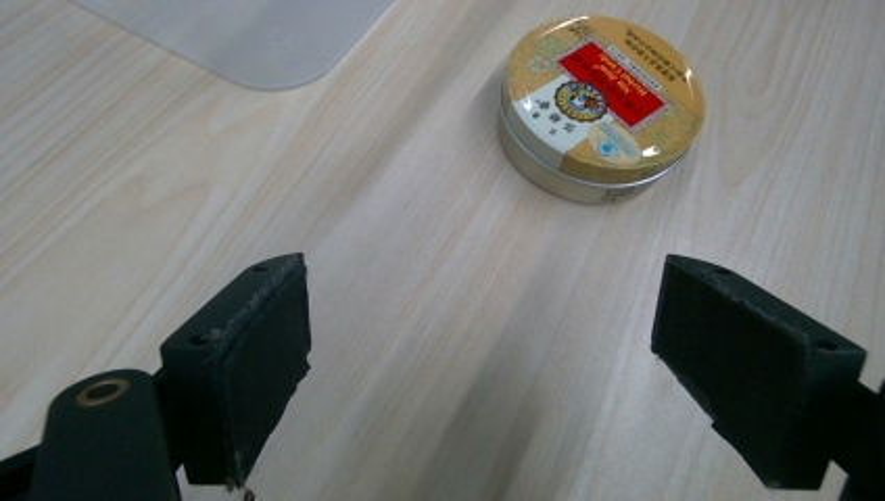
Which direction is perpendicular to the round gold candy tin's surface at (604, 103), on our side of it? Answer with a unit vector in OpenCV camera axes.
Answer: x=0.05, y=-0.40, z=-0.91
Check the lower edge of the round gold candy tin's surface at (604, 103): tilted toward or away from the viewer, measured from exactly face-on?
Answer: toward
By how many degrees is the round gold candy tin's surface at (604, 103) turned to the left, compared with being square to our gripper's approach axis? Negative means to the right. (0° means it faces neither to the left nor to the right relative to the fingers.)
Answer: -4
